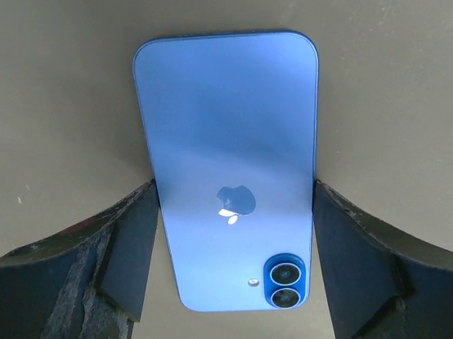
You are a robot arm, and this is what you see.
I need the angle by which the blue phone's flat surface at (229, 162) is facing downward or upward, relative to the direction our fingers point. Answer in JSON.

{"direction": "up", "degrees": 25}

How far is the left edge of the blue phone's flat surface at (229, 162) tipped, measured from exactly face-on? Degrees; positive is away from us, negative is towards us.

3

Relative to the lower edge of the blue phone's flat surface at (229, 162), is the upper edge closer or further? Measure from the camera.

Closer

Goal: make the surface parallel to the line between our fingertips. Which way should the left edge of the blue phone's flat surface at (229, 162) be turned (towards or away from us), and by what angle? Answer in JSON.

{"turn": "towards", "degrees": 1}

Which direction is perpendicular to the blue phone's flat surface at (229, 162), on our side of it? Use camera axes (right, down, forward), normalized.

[-0.06, 0.49, -0.87]

